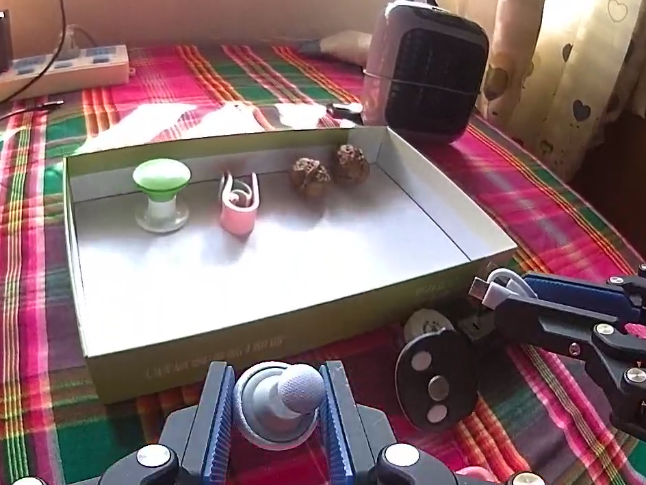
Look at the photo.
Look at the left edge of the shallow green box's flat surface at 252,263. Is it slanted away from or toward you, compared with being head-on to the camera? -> Toward me.
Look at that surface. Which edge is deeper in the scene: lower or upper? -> The upper edge.
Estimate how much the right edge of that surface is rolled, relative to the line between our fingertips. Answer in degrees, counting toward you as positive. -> -8
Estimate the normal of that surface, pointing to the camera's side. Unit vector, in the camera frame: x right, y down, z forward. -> x=0.24, y=-0.73, z=-0.64
